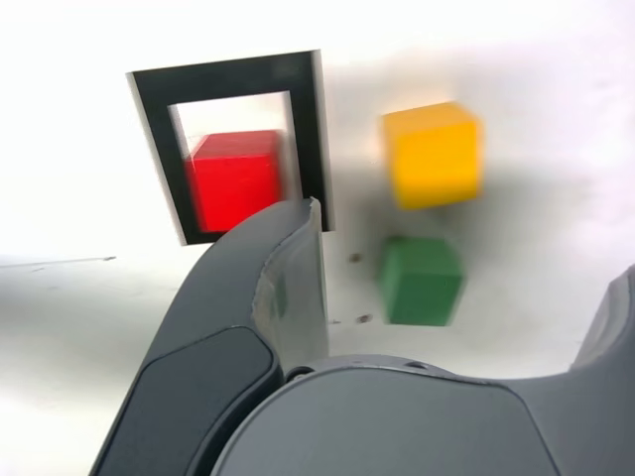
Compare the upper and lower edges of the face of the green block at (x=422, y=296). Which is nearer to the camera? upper
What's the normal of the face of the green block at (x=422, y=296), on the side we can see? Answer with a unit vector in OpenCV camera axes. [-0.06, 0.48, -0.87]
